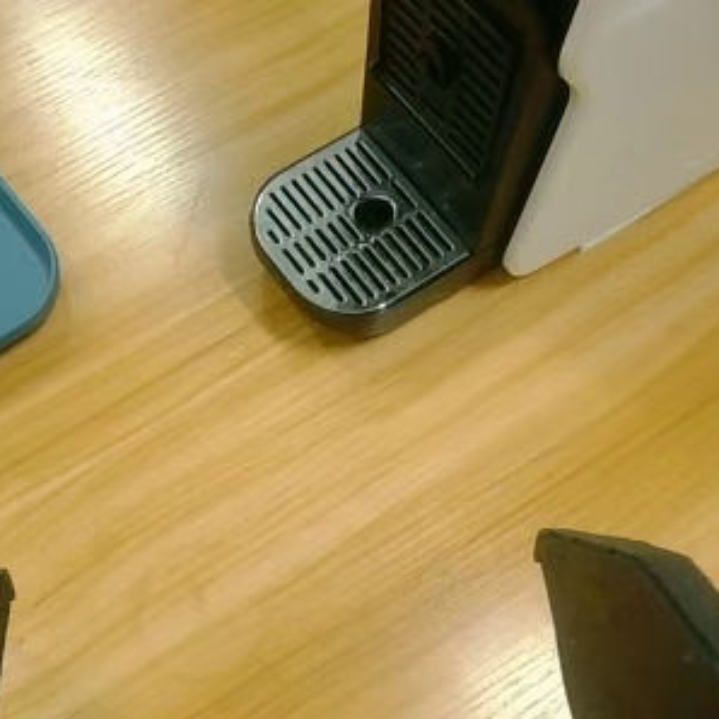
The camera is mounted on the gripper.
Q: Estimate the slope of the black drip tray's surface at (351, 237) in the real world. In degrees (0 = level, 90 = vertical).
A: 1 deg
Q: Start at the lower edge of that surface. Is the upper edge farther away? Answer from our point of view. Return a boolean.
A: true
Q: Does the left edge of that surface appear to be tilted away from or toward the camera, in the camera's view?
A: toward
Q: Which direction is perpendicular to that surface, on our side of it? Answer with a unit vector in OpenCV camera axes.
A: (0.13, -0.55, -0.83)
